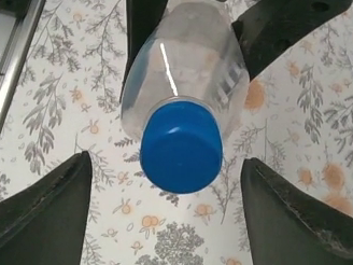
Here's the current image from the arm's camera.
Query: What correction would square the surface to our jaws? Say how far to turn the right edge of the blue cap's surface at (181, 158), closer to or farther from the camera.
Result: turn it farther from the camera by 2 degrees
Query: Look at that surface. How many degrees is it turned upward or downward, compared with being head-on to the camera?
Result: downward by 29 degrees
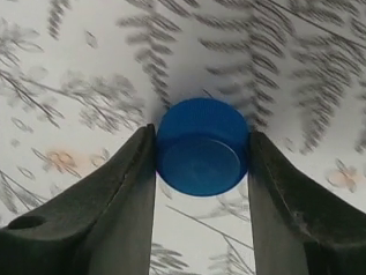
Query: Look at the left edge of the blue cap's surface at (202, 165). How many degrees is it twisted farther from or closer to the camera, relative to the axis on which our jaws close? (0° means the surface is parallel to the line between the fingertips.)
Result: farther from the camera by 1 degree
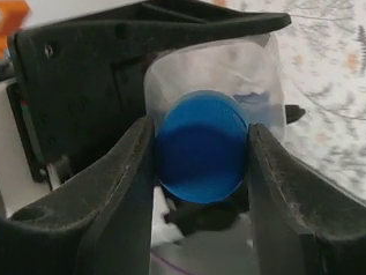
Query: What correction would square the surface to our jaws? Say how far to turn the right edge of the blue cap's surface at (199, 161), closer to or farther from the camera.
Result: turn it farther from the camera by 2 degrees
